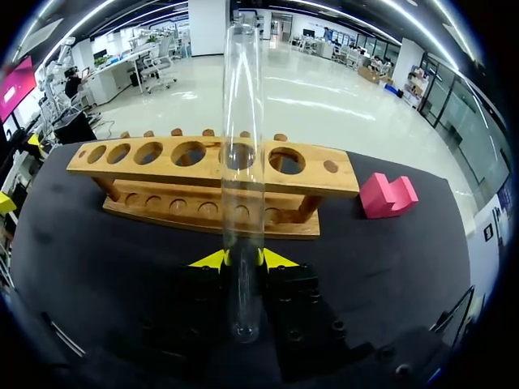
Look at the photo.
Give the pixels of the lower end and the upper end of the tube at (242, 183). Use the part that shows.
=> (245, 342) and (244, 24)
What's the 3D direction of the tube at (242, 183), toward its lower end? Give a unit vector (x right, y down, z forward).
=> x=0.00, y=1.00, z=0.08
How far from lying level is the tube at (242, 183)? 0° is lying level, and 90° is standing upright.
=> 38°
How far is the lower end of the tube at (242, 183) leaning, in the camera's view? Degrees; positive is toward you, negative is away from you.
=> -3
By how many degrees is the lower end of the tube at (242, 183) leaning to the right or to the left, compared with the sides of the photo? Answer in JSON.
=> {"direction": "none", "degrees": 0}
